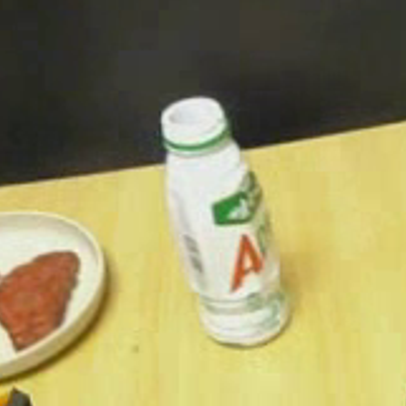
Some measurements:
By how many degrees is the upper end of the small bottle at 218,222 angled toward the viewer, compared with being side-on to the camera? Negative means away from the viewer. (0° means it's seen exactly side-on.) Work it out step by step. Ends: upper 185,99; lower 252,345
Axis, lower to upper (right, down, forward): x=-0.21, y=-0.86, z=-0.47
Result: 31
